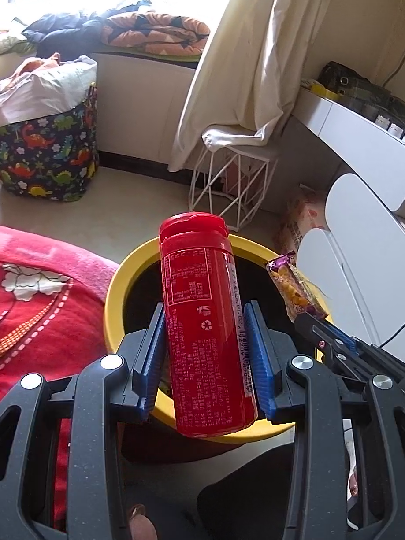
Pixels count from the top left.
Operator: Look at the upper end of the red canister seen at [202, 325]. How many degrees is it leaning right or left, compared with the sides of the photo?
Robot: left by 7 deg
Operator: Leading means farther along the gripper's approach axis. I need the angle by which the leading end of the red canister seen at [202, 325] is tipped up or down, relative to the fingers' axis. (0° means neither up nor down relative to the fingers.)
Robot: up by 51 deg
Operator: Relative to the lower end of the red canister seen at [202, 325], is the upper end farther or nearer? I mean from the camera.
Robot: farther
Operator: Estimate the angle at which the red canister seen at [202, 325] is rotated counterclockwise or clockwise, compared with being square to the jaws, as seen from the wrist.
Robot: counterclockwise by 9 deg
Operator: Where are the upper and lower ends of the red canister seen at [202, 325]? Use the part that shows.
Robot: [189, 211] and [217, 436]
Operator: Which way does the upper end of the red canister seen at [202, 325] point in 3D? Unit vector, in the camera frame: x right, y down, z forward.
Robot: (-0.12, -0.94, 0.32)
